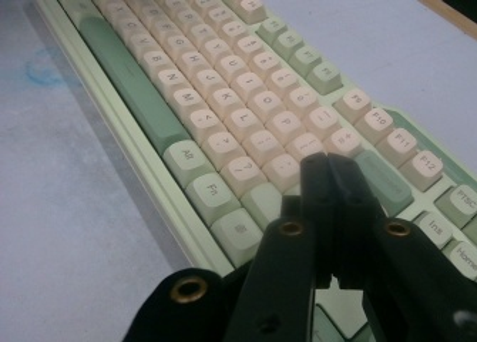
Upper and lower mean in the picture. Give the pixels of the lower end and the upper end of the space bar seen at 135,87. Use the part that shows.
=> 174,145 and 87,18
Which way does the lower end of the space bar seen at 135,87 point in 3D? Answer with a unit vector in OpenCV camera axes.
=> (0.53, 0.70, -0.48)
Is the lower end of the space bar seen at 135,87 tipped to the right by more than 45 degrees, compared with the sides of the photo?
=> No
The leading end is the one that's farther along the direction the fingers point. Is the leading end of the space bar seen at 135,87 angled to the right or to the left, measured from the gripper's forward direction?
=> To the left
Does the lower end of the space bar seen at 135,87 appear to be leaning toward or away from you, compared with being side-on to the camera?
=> Toward me
